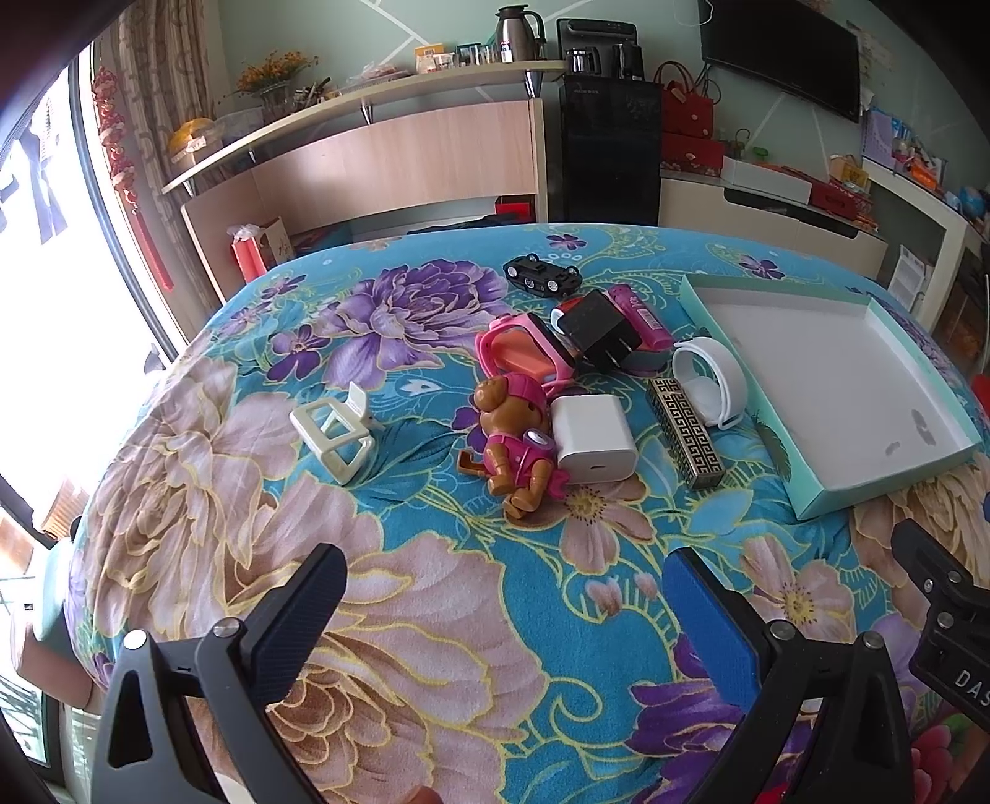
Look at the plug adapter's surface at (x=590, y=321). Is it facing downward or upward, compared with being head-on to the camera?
Up
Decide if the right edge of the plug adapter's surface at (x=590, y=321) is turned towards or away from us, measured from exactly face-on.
Towards
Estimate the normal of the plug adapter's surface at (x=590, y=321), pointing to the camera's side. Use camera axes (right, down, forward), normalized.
[-0.67, -0.48, -0.57]
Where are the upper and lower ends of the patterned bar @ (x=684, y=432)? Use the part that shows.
(x=655, y=375) and (x=710, y=489)
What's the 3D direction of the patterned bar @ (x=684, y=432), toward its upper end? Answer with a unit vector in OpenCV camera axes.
[-0.05, -0.67, 0.74]
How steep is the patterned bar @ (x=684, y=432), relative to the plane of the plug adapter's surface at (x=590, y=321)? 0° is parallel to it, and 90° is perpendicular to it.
3°
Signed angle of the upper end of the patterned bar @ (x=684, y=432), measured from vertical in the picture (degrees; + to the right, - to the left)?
-26
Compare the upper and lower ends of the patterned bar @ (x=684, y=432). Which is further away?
Upper
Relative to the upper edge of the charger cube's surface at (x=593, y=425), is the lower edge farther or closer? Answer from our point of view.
Closer
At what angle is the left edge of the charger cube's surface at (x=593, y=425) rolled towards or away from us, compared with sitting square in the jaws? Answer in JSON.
{"direction": "away", "degrees": 5}
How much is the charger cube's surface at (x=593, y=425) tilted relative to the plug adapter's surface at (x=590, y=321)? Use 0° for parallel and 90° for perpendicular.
37°
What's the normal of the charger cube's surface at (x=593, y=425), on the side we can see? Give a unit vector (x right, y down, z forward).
[-0.09, -0.73, -0.68]
